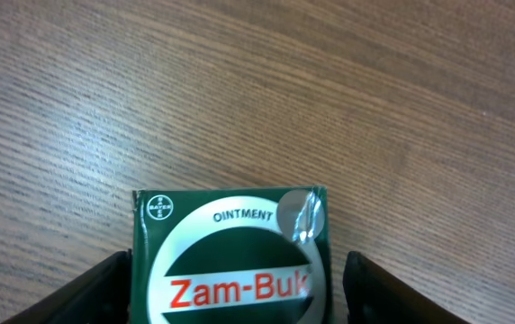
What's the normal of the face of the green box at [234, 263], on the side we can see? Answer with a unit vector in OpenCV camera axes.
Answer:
[0.26, -0.18, -0.95]
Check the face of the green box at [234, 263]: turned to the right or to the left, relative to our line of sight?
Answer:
to the right
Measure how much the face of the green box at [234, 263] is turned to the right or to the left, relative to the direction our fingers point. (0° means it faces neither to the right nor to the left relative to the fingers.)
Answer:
14° to the right
